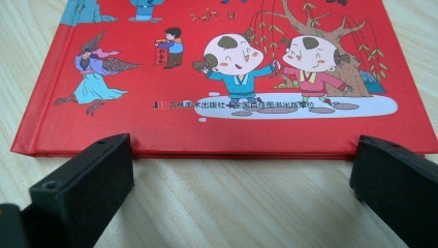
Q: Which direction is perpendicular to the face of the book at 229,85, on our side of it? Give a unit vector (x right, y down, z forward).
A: x=-0.01, y=-0.43, z=-0.90
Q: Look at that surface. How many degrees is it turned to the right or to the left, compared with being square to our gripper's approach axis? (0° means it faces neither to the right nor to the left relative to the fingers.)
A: left by 2°
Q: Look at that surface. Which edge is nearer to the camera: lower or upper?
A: lower
